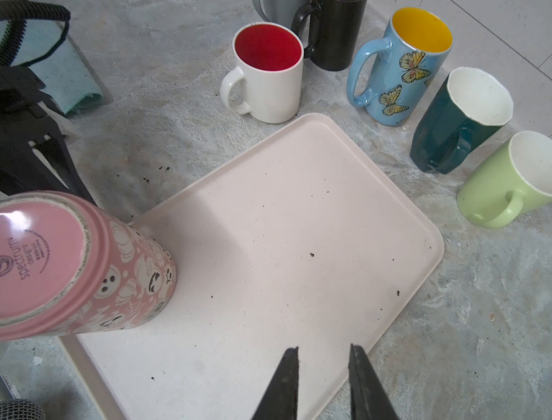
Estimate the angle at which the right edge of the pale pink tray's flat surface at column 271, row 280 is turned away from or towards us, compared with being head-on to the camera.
Towards us by 2°
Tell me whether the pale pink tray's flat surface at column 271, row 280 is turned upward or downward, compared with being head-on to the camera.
Upward
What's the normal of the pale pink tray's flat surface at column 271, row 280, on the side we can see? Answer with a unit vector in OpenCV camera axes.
(-0.02, -0.41, -0.91)
